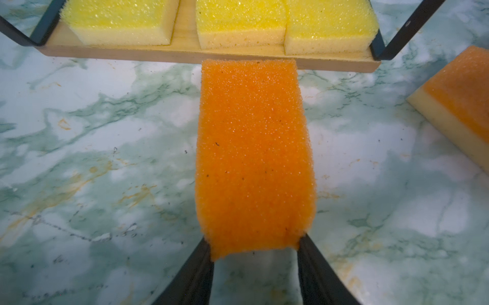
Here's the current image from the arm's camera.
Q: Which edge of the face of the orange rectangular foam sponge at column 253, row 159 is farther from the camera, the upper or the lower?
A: the upper edge
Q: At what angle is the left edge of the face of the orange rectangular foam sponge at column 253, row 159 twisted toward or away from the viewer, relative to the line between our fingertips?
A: 3 deg toward the viewer
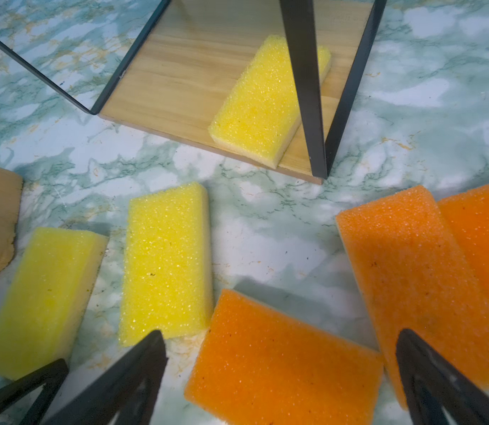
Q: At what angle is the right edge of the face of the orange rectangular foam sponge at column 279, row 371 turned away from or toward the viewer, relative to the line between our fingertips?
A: 12 deg toward the viewer
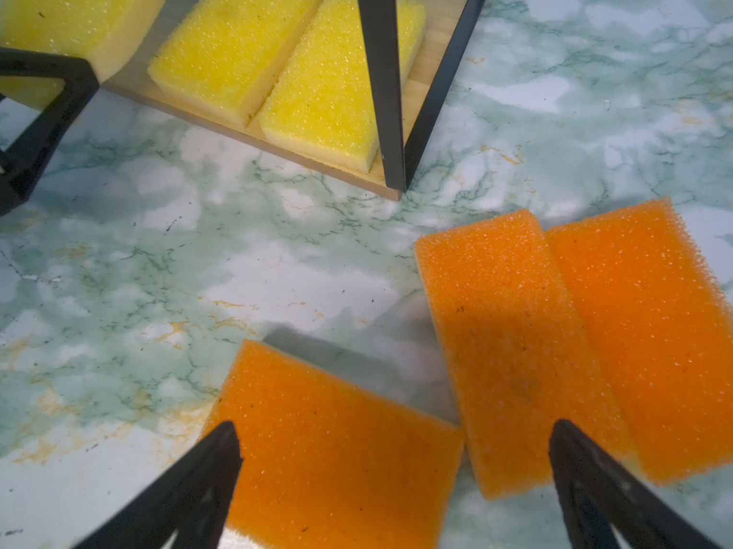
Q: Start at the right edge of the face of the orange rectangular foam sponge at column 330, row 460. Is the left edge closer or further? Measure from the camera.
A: further
